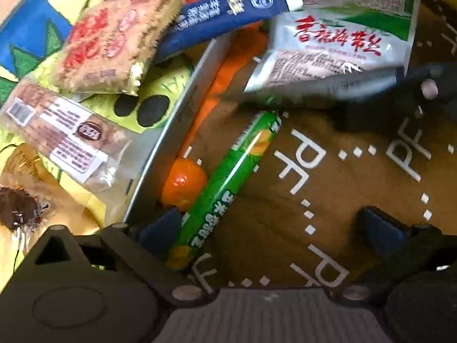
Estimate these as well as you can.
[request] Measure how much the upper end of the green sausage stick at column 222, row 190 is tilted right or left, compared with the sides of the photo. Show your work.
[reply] Ends: upper column 274, row 111; lower column 171, row 269
Result: Right by 33 deg.
